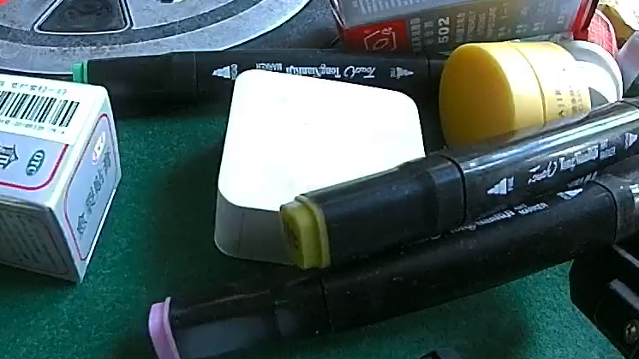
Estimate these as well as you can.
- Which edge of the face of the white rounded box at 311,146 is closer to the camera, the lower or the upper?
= Lower.
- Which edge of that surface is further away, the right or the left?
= Right.
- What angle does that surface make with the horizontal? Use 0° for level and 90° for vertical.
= 1 degree.
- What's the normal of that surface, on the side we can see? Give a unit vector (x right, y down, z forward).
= (0.19, -0.59, -0.79)
